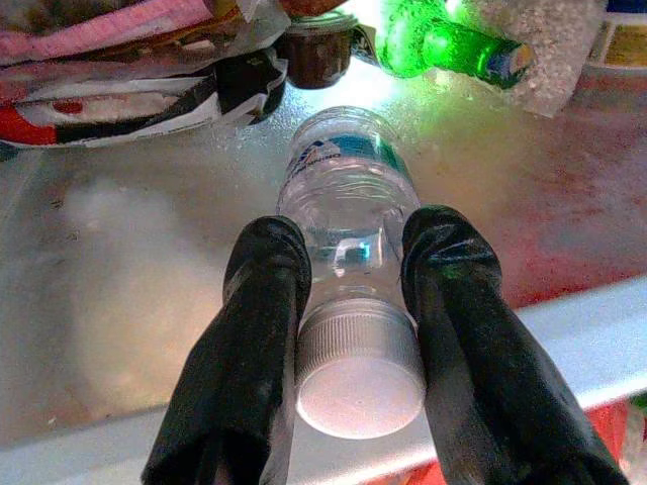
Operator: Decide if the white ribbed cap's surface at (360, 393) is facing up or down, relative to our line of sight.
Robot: Down.
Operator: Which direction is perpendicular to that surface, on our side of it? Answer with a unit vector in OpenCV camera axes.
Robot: [-0.08, 0.43, -0.90]
